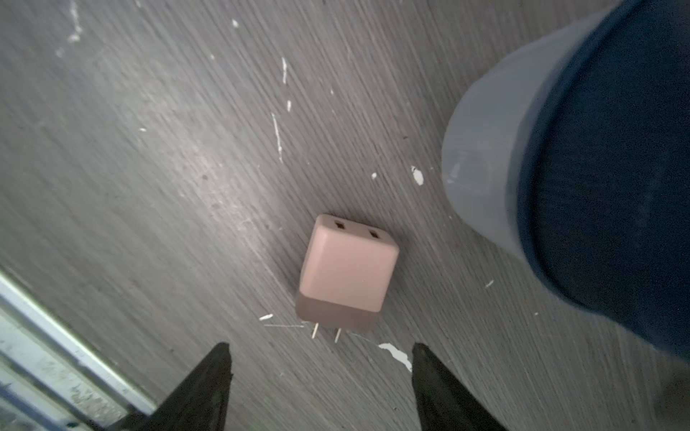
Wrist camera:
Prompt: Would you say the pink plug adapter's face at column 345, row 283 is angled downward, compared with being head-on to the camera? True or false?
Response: true

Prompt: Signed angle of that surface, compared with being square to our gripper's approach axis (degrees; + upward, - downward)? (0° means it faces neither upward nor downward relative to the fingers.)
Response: 11

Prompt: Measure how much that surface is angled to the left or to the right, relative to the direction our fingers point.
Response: 5 degrees right

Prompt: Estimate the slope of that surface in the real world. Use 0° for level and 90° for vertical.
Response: 3 degrees

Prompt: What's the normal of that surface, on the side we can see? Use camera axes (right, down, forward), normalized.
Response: x=0.12, y=0.25, z=-0.96

